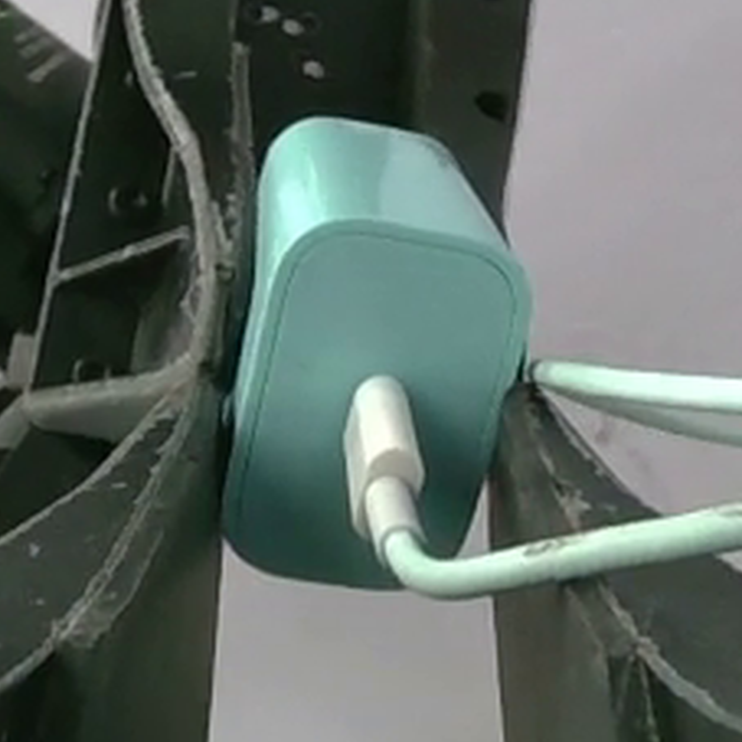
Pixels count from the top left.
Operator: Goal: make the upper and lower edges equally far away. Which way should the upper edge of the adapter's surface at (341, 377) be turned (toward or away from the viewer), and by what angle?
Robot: turn it 23° away from the viewer
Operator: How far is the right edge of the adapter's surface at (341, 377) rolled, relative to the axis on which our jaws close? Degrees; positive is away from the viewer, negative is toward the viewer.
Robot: 4
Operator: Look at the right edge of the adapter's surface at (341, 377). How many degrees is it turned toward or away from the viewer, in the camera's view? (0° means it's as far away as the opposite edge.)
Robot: 2° away from the viewer
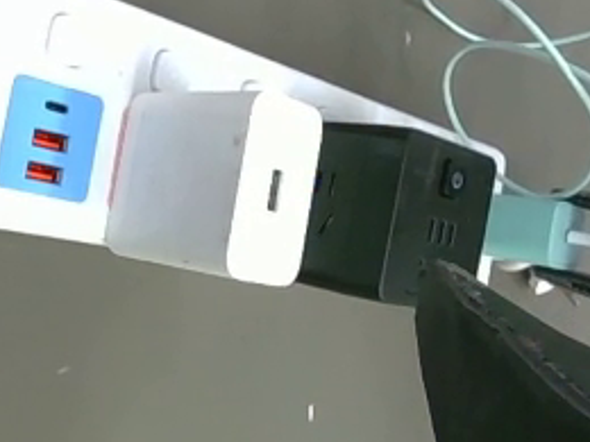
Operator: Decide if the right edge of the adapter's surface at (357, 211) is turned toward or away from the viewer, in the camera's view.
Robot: toward the viewer
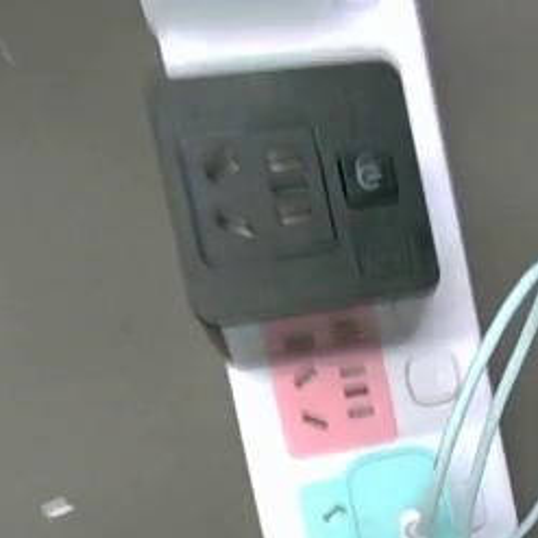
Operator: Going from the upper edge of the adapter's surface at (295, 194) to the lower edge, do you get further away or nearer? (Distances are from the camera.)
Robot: nearer
